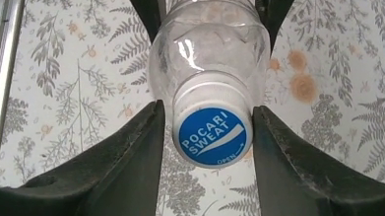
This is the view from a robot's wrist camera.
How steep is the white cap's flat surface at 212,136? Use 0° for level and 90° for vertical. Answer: 43°
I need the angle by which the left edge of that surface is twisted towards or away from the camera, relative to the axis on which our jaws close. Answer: 2° towards the camera
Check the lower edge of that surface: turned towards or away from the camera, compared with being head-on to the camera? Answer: away from the camera
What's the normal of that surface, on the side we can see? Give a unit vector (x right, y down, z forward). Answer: [-0.01, 0.47, -0.88]
